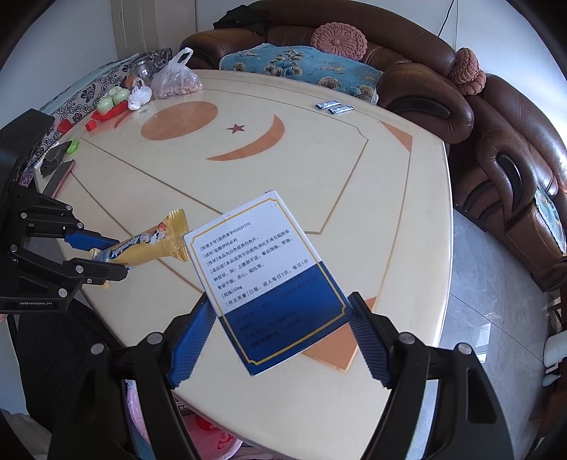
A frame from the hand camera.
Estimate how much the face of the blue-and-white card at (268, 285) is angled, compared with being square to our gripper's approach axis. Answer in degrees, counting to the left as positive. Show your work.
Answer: Normal (right, down, forward): x=0.03, y=-0.42, z=-0.91
Fingers: x=-0.02, y=-0.22, z=0.98
Result: -1
